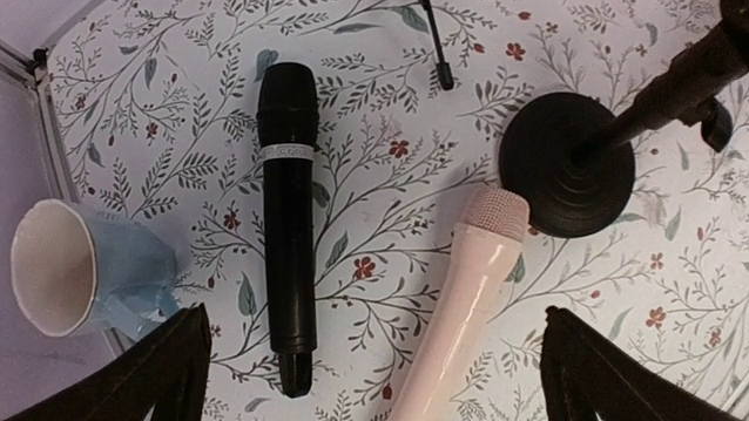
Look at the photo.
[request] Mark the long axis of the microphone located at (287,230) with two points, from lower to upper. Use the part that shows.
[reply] (297,396) and (287,63)
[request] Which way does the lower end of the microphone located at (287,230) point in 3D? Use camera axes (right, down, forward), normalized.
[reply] (0.04, 1.00, -0.03)
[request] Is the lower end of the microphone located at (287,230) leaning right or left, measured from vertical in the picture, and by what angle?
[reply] 2° right
